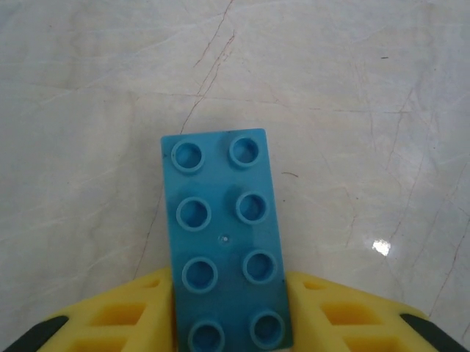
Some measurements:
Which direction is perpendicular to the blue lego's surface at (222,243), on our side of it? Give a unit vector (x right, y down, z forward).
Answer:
x=0.13, y=-0.16, z=-0.98
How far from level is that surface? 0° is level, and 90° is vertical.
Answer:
1°
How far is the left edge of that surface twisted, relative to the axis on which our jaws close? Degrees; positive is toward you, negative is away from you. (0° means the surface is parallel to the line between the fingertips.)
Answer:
7
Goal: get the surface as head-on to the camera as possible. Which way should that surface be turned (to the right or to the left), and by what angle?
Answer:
Turn it 5° to the left
